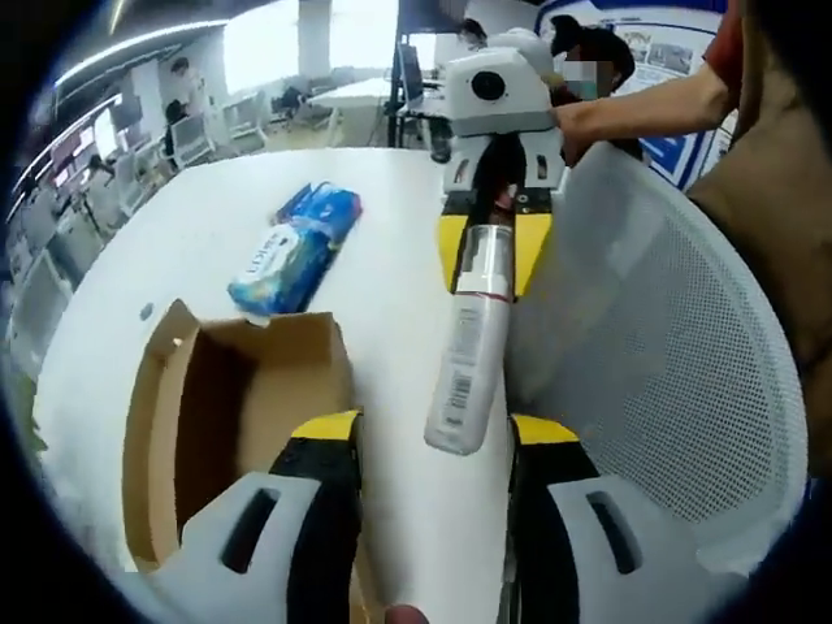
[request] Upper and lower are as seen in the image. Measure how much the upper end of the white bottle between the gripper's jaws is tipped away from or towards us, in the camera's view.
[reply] 8° away
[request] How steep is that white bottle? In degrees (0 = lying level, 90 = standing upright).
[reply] 27°
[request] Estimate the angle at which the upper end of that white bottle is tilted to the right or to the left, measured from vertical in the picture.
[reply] 10° right
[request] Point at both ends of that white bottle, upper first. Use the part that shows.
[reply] 493,224 and 452,453
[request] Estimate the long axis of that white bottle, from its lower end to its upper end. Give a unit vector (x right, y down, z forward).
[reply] [0.21, -0.96, 0.17]
